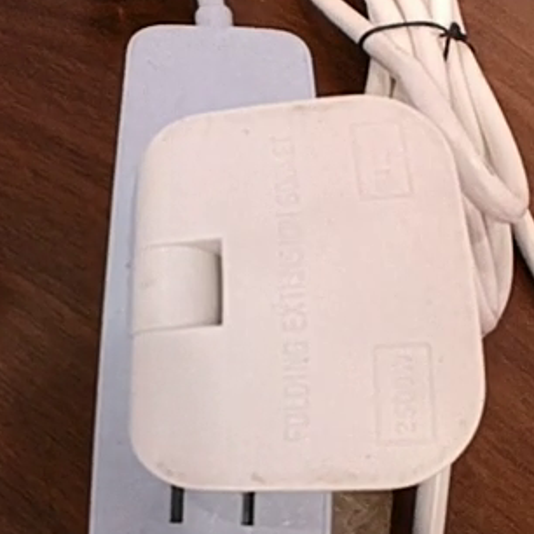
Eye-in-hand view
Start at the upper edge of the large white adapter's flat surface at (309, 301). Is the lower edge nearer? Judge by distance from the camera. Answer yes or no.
yes
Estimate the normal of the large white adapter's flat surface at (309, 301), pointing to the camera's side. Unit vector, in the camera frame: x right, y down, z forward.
x=-0.18, y=-0.33, z=-0.93
